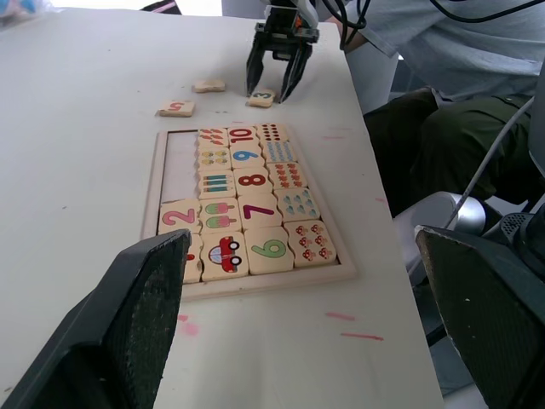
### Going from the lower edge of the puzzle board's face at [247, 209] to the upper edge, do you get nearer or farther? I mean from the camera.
farther

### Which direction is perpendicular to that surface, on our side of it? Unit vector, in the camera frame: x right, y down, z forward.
(0.02, -0.76, -0.64)

